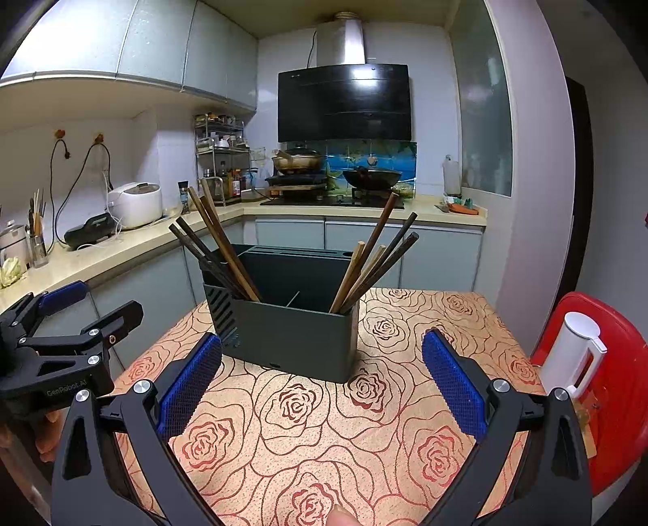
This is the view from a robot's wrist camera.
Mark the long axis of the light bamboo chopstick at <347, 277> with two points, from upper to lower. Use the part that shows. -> <361, 241> and <333, 314>
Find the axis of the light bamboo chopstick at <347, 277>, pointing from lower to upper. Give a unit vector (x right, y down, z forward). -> (0.25, -0.82, -0.51)
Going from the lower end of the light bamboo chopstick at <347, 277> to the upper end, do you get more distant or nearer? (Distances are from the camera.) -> Nearer
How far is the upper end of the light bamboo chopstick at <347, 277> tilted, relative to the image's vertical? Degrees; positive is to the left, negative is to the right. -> -21
